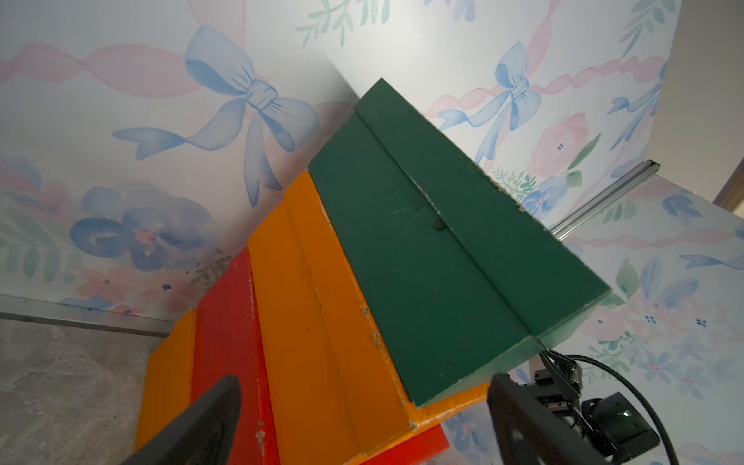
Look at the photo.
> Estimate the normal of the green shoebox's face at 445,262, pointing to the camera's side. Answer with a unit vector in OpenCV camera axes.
(-0.57, -0.32, -0.75)
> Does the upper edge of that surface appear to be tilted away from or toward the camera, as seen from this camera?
Away from the camera
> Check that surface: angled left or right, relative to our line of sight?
Left
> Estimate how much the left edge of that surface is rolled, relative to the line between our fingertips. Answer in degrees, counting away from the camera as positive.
36
